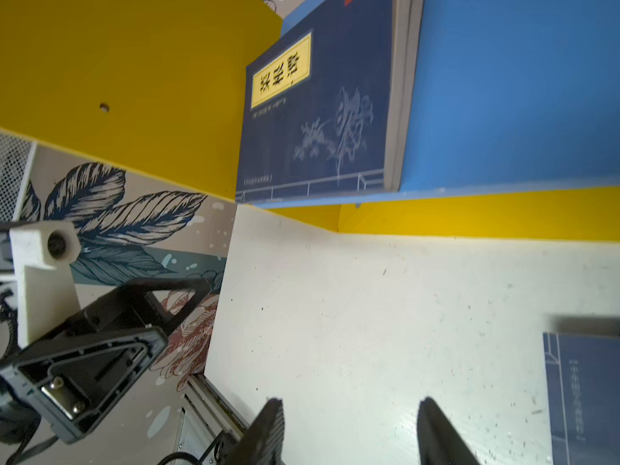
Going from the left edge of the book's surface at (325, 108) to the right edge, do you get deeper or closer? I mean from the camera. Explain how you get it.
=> Normal (right, down, forward): x=-0.77, y=-0.08, z=-0.63
Result: Closer.
